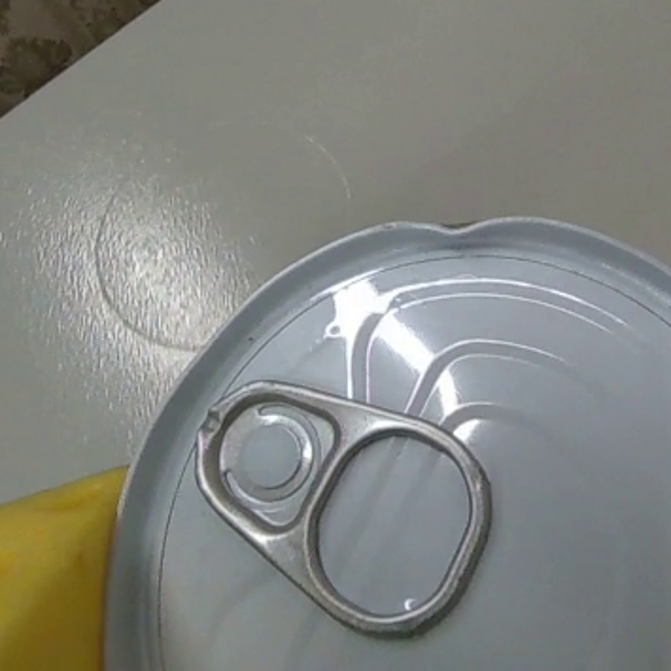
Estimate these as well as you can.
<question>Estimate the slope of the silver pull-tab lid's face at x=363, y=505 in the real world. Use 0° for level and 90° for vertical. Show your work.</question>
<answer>Normal (right, down, forward): [-0.24, -0.25, -0.94]
Up: [-0.21, -0.34, -0.92]
Result: 5°</answer>
